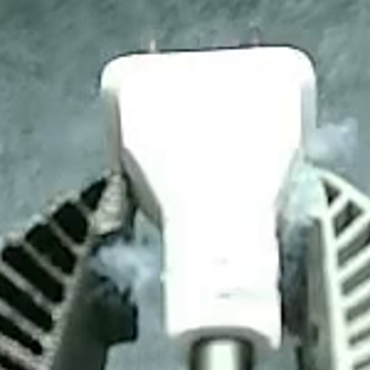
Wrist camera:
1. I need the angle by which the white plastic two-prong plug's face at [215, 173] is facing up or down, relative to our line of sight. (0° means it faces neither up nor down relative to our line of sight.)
up by 32°
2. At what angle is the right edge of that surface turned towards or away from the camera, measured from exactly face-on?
towards by 5°
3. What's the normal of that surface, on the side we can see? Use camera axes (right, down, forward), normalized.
(-0.10, -0.52, -0.85)
